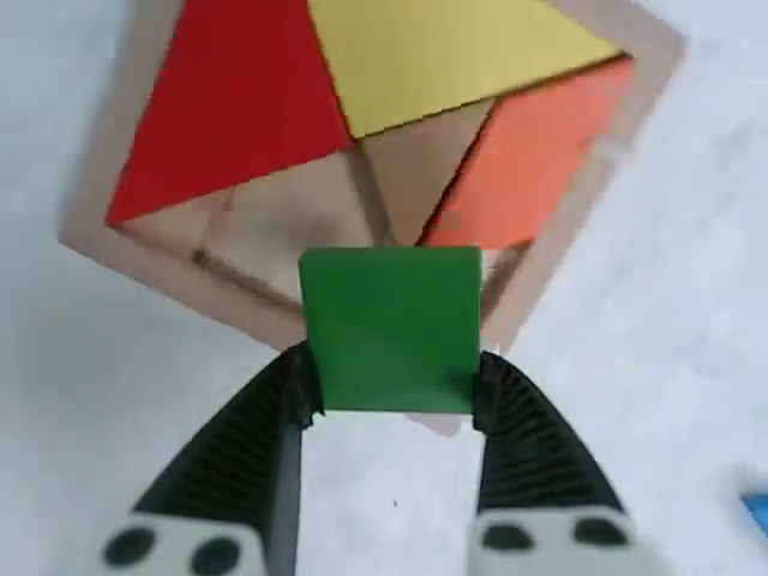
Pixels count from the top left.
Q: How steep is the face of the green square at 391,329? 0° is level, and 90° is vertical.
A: 10 deg.
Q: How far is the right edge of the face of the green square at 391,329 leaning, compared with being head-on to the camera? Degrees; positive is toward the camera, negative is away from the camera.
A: 8
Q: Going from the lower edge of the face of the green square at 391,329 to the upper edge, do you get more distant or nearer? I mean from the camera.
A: Nearer.
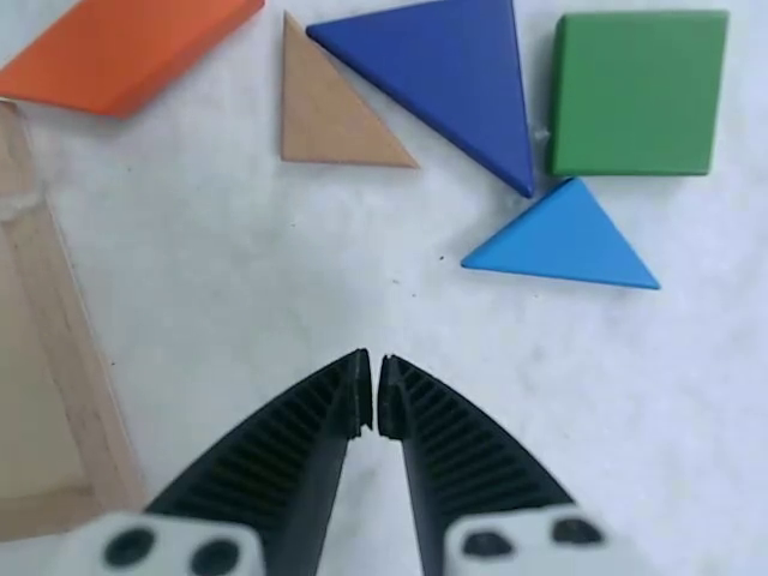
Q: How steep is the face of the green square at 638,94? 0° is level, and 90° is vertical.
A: 1 deg.
